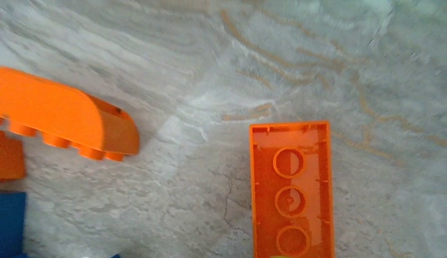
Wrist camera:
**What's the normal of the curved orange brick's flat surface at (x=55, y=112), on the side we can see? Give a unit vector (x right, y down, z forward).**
[-0.13, -0.12, -0.98]

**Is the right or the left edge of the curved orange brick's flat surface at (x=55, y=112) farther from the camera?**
the left edge

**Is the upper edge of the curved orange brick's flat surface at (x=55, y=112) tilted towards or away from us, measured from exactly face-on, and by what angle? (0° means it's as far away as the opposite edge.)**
away from us by 11°

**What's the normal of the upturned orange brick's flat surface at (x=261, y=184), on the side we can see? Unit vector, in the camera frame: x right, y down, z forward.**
[-0.08, -0.22, -0.97]

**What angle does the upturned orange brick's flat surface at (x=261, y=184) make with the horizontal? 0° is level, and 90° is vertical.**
4°

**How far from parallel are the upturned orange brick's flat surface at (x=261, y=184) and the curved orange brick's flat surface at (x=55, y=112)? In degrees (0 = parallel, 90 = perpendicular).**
6°

